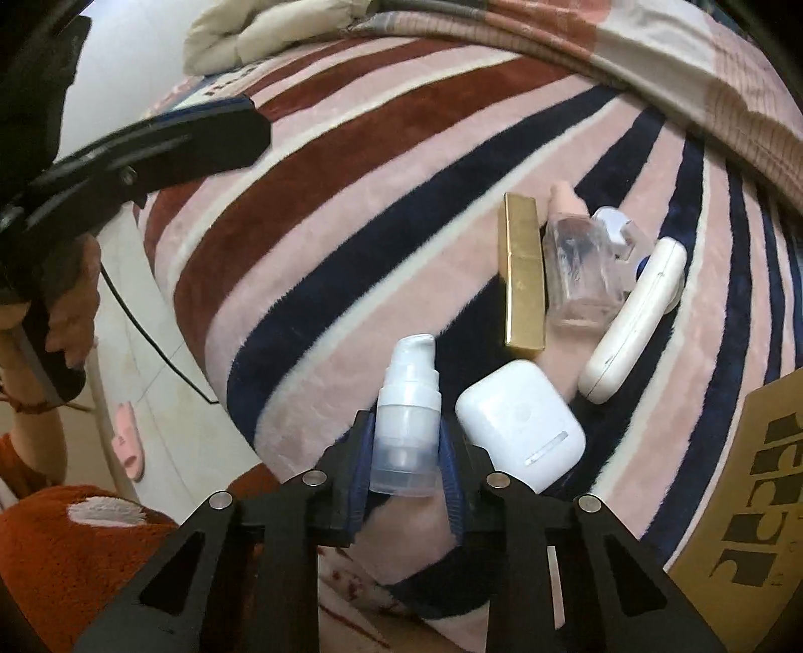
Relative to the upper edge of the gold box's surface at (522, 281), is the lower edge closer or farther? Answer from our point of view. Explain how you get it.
Normal (right, down, forward): (-0.06, -0.33, -0.94)
Result: closer
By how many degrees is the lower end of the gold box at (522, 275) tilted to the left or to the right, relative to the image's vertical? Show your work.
Ends: lower (525, 359); upper (512, 192)
Result: right by 4°
